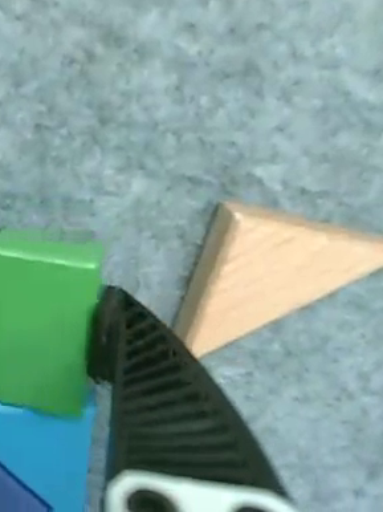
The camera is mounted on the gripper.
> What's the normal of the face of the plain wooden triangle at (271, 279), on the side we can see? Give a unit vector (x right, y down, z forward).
[0.31, 0.55, -0.77]
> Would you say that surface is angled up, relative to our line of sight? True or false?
False
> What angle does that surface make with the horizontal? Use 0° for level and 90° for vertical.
9°
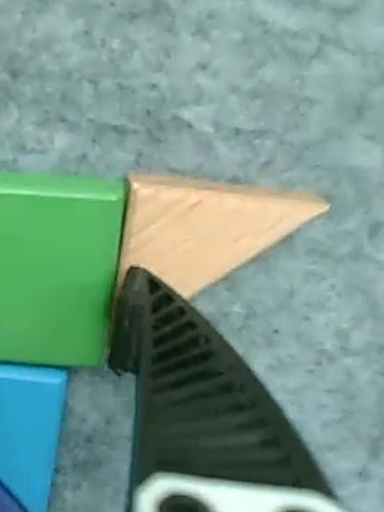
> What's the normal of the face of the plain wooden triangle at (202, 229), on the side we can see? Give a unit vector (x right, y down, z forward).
[0.19, 0.46, -0.87]
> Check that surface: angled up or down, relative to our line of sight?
Down
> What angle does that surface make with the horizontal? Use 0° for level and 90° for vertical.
5°
